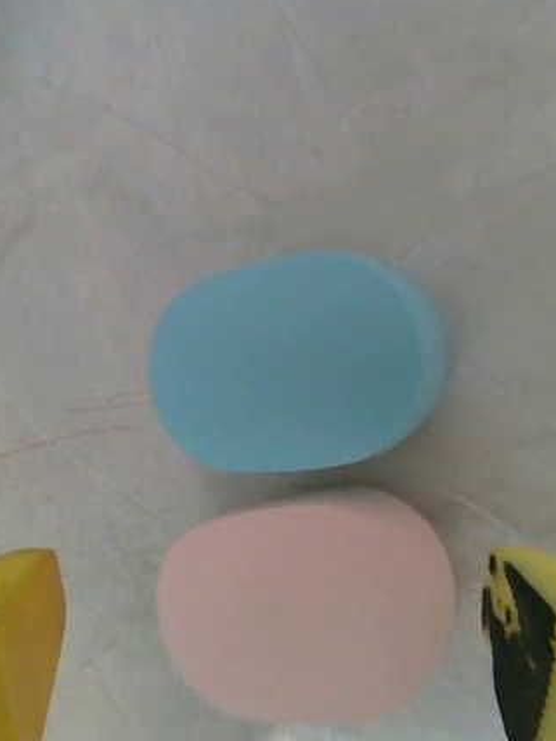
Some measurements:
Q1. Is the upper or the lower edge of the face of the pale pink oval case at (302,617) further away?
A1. the lower edge

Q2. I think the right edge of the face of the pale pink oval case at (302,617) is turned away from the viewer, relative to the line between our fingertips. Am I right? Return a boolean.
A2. false

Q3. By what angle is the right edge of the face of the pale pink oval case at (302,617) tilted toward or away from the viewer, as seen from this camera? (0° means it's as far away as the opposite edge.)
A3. 27 degrees toward the viewer

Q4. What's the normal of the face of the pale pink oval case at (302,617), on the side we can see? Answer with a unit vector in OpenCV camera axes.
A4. (-0.45, 0.07, -0.89)

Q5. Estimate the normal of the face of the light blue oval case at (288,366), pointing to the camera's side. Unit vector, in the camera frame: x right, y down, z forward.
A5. (-0.45, 0.05, -0.89)

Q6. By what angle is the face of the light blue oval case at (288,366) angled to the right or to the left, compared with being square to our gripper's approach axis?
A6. 30 degrees to the left

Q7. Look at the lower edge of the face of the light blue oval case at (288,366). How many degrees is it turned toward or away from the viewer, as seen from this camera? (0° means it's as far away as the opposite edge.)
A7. 3 degrees away from the viewer

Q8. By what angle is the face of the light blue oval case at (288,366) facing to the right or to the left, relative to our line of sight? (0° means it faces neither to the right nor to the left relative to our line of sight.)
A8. 26 degrees to the left

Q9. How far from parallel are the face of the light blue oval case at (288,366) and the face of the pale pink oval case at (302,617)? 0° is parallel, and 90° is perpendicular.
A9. 1 degree

